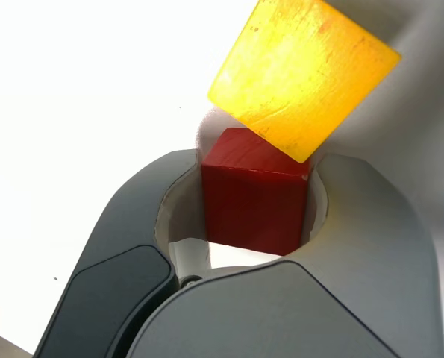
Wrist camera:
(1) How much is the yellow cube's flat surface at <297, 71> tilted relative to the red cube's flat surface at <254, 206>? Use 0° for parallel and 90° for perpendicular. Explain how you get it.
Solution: Normal (right, down, forward): x=-0.29, y=0.49, z=-0.82
Other normal: x=-0.28, y=0.44, z=-0.85
Result: 3 deg
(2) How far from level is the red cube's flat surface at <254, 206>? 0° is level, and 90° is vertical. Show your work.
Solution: Normal (right, down, forward): x=-0.28, y=0.44, z=-0.85
Up: x=-0.28, y=0.50, z=-0.82
Result: 4 deg
